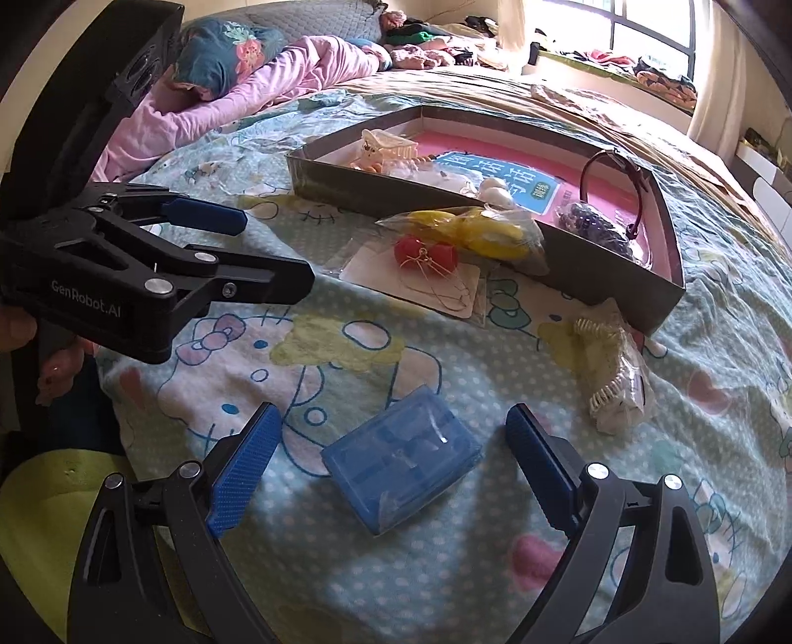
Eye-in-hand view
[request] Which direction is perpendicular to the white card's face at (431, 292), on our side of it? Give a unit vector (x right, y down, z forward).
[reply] (0.03, -0.52, -0.86)
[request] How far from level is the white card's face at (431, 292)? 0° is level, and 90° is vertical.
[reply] 8 deg
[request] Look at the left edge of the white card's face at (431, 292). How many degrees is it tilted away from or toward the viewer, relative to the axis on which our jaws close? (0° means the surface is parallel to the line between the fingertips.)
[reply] 1 deg toward the viewer
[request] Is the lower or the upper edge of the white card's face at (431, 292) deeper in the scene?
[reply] the upper edge
